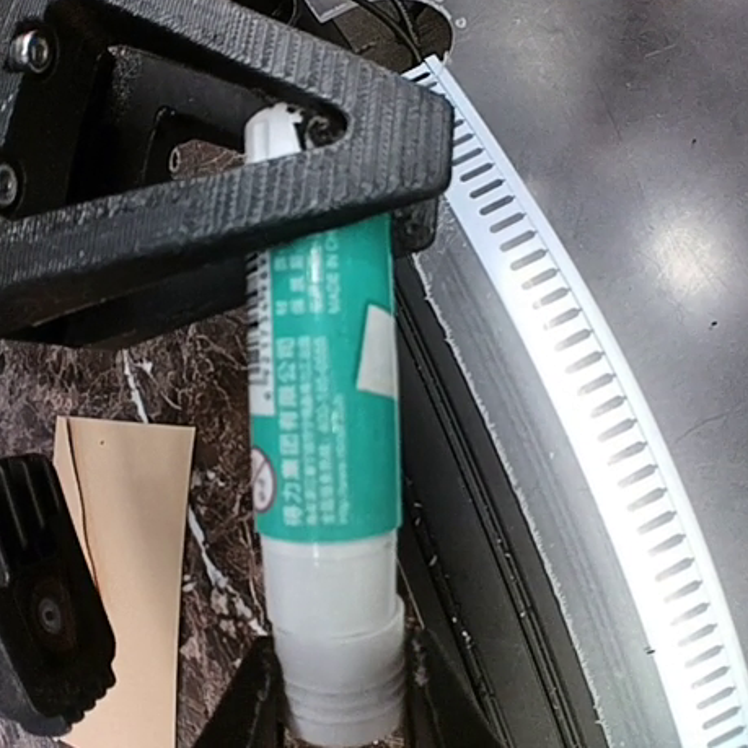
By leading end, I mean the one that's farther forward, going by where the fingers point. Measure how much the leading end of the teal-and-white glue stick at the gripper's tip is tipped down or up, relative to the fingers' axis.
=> up by 66 deg
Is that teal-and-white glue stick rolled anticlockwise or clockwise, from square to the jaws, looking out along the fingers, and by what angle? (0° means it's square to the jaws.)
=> anticlockwise by 3 deg
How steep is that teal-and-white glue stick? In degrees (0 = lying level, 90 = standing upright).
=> 15 deg
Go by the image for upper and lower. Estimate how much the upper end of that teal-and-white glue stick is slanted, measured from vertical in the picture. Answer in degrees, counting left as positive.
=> 4
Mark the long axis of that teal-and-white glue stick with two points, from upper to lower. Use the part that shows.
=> (x=312, y=218) and (x=346, y=745)
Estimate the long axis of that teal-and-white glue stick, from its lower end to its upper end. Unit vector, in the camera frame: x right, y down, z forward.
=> [-0.06, -1.00, -0.04]
